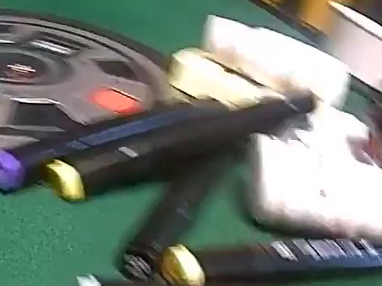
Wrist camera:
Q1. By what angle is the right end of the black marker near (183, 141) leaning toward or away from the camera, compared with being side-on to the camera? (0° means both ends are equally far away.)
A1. 46 degrees away

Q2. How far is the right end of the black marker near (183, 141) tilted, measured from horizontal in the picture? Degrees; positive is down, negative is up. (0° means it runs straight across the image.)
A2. -19

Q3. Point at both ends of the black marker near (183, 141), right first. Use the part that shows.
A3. (316, 100) and (50, 191)

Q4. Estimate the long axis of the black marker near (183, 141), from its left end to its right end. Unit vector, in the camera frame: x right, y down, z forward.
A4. x=0.68, y=-0.26, z=0.68

